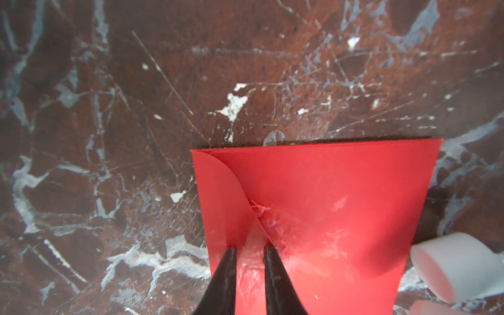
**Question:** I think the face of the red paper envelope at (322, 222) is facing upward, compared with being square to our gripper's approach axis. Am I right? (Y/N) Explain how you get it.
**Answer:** Normal (right, down, forward): (0.02, 0.30, -0.95)
Fingers: (-0.01, -0.45, 0.89)
Result: Y

